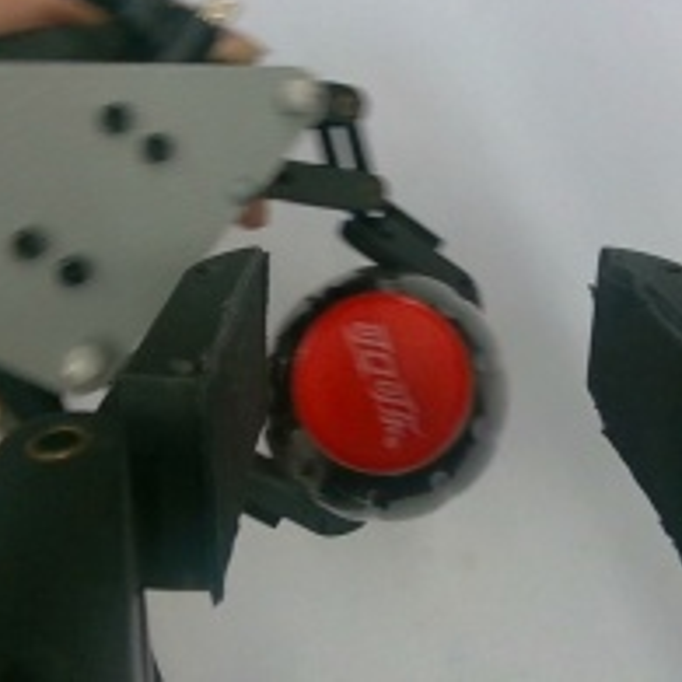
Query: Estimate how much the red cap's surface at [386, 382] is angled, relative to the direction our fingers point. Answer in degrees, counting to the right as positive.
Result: 0
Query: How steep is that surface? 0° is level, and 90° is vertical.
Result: 9 degrees.
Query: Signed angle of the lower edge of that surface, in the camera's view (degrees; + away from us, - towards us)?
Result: 8
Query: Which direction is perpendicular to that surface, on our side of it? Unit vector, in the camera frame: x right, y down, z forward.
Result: (-0.02, 0.09, -1.00)
